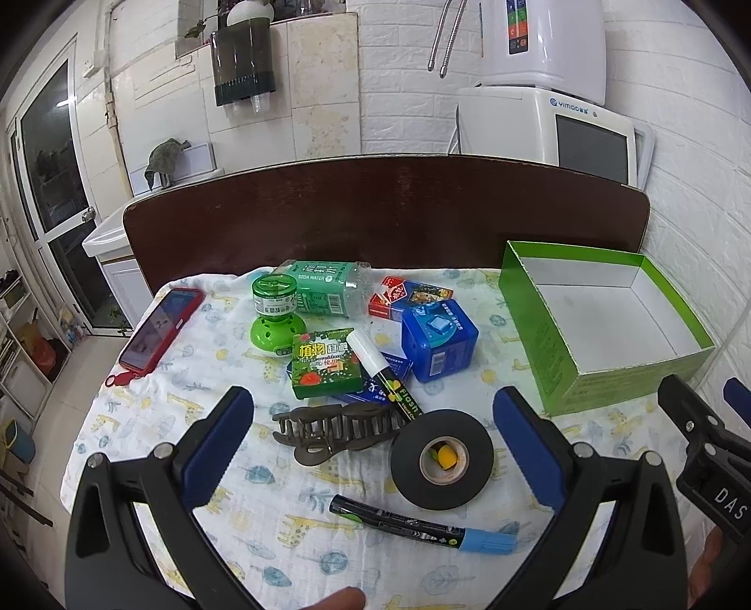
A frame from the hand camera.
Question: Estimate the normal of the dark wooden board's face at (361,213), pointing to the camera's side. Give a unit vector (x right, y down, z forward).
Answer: (-0.02, 0.62, -0.78)

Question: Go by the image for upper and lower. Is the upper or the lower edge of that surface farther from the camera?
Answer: Lower.

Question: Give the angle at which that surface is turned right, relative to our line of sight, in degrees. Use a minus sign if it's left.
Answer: -4

